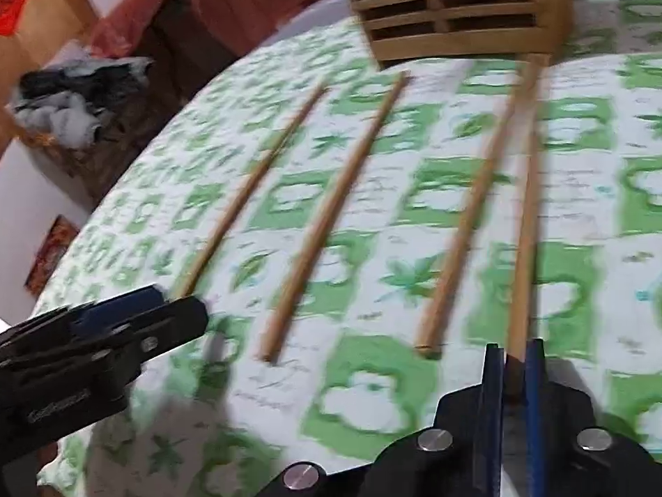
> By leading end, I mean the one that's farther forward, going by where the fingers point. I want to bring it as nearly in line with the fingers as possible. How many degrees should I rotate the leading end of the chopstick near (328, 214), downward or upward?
Turn it 38 degrees downward
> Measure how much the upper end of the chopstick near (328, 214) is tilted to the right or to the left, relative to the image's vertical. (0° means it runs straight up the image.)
27 degrees to the right
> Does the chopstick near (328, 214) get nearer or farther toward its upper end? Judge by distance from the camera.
Farther
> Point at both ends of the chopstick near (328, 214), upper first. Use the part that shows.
(408, 73) and (264, 361)
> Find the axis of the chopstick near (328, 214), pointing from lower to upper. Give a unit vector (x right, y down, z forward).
[0.37, -0.79, 0.49]
